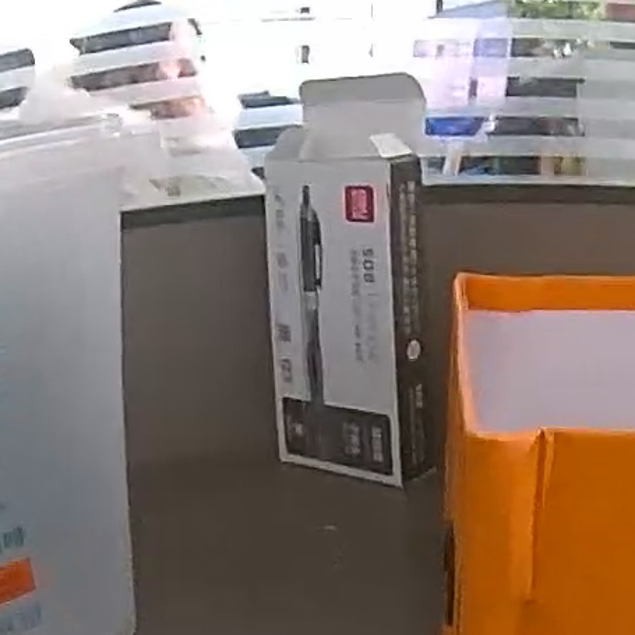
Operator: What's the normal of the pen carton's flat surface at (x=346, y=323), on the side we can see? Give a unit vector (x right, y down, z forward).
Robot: x=-0.67, y=0.22, z=-0.71
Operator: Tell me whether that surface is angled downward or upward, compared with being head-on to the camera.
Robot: Down
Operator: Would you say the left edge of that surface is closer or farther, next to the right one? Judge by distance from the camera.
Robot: Farther
